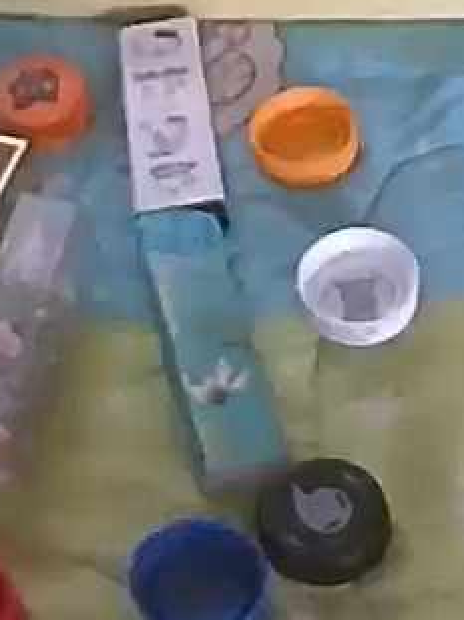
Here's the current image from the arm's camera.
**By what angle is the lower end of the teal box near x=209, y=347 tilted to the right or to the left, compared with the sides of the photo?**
15° right

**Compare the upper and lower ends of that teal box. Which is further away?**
upper

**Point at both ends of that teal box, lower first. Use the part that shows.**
x=247, y=484 and x=173, y=208

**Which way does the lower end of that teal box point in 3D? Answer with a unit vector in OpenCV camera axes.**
(0.21, 0.81, -0.55)

